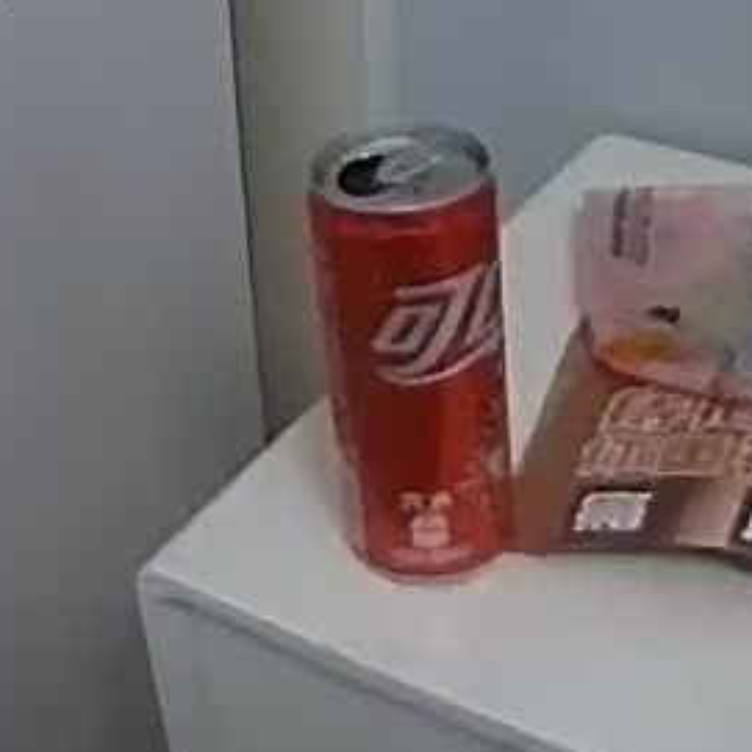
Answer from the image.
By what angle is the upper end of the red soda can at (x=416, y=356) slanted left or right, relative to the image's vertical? Left by 4°.
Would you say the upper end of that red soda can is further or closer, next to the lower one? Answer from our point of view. Closer.
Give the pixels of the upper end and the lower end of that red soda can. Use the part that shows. (x=403, y=131) and (x=432, y=580)
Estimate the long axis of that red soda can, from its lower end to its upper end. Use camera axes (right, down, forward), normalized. [-0.06, -0.83, -0.55]
